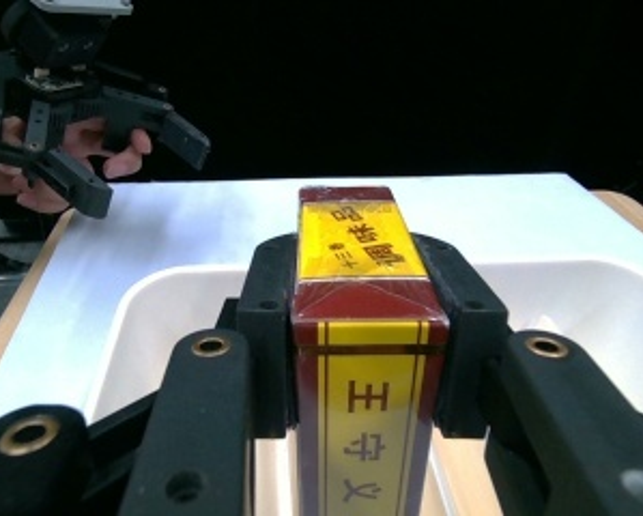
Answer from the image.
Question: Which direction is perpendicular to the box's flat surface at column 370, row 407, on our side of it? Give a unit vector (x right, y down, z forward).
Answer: [0.05, 0.45, -0.89]

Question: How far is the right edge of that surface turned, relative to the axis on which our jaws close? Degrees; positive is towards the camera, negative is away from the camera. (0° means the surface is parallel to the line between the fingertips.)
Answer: -1

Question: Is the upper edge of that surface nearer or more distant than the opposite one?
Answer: nearer

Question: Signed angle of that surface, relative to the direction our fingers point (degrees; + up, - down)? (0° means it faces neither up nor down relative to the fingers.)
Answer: -6

